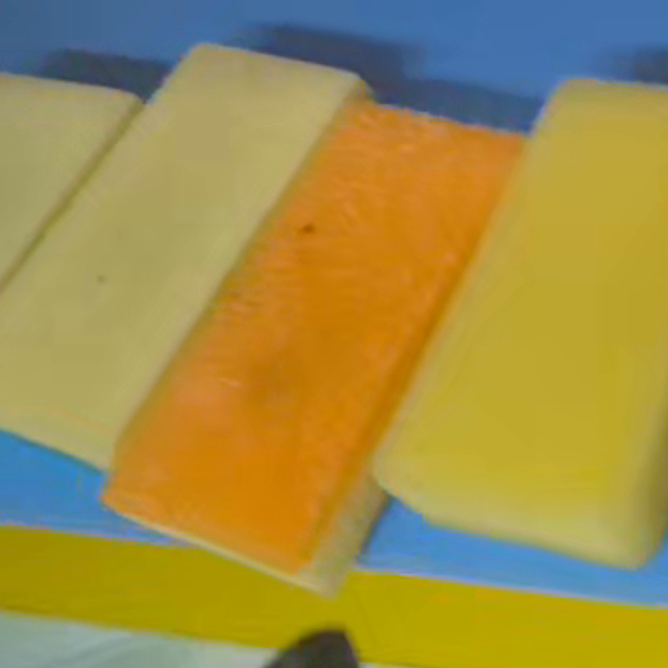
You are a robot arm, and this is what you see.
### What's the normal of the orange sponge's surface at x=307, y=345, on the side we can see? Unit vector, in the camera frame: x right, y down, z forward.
(-0.56, -0.44, -0.70)

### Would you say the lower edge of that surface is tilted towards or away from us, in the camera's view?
Towards.

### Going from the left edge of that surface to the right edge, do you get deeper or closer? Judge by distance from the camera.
Closer.

